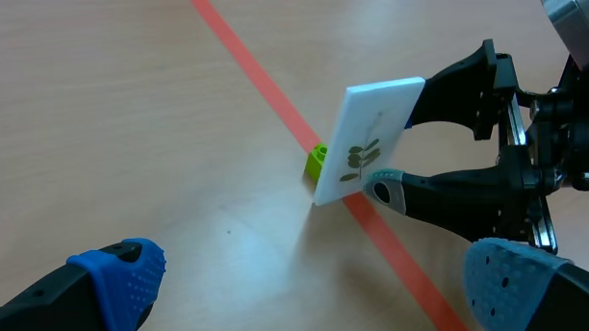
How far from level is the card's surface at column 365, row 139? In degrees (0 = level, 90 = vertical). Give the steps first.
Normal (right, down, forward): [0.43, 0.65, -0.63]
Up: [0.19, -0.66, -0.73]
Result: 84°
